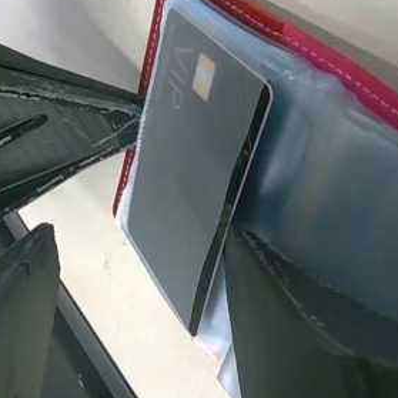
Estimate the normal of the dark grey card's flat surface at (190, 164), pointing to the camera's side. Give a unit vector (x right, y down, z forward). (-0.79, 0.17, -0.59)
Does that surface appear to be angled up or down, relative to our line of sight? Down
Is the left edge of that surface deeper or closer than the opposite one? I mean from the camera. Deeper
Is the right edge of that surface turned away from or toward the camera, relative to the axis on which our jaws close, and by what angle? 57° toward the camera
